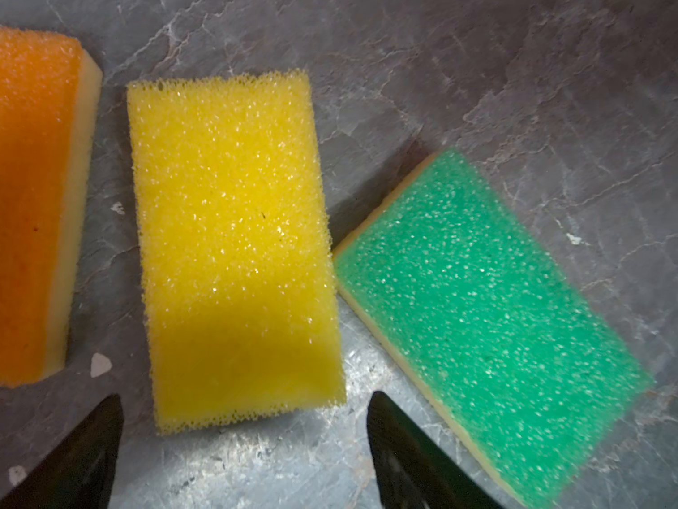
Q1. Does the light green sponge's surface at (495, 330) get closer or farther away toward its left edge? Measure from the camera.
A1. Closer

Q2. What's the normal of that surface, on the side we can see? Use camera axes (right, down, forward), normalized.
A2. (0.36, -0.02, -0.93)

